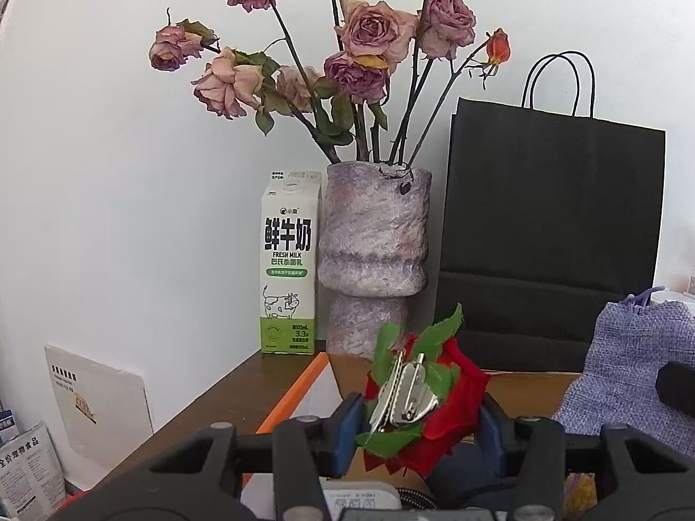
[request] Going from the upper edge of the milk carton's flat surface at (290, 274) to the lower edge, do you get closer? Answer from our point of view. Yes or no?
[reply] no
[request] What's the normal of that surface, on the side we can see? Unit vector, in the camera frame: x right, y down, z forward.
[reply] x=-0.01, y=0.13, z=-0.99
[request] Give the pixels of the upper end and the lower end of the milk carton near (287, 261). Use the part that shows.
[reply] (290, 170) and (288, 353)
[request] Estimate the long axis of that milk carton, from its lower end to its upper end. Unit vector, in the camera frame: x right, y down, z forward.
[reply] x=0.03, y=-0.99, z=-0.12
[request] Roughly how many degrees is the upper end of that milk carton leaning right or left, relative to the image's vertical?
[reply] right by 1°
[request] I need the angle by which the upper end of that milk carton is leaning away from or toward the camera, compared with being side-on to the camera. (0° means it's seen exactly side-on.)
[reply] toward the camera by 8°
